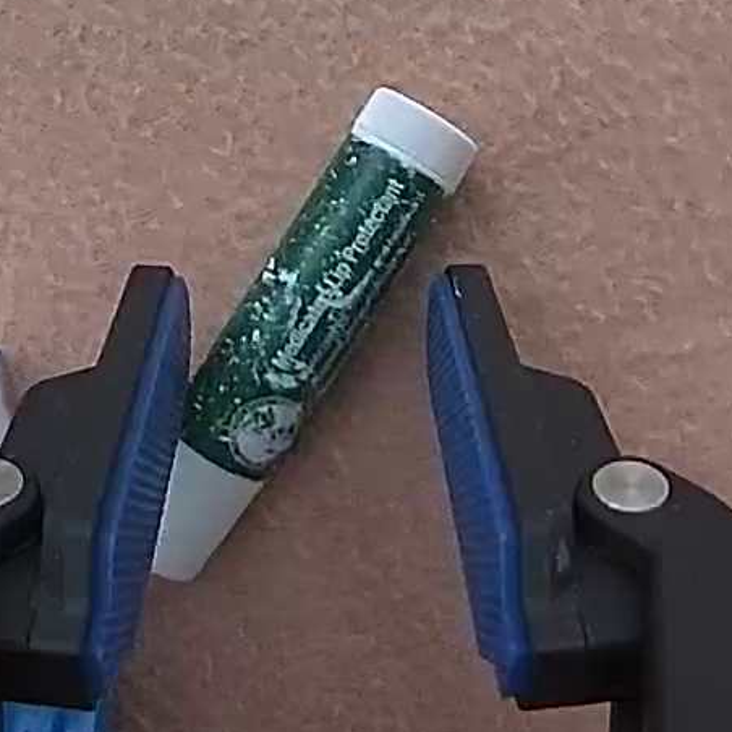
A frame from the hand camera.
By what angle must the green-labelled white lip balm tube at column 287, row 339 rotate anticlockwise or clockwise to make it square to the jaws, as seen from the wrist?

Turn it anticlockwise by 30°.

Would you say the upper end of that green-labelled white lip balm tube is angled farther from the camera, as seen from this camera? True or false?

False.

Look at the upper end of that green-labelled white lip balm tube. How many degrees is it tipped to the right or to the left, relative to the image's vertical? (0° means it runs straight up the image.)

Right by 29°.

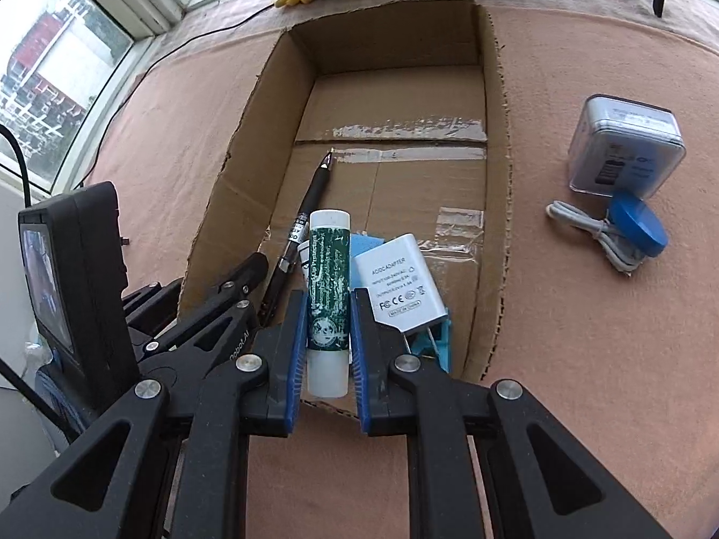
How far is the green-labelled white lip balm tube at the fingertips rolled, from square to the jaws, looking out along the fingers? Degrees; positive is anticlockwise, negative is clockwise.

1

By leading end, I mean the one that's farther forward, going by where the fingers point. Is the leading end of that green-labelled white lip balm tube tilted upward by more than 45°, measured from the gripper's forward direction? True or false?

True.

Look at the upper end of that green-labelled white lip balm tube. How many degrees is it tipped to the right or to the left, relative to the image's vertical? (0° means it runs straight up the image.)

0°.

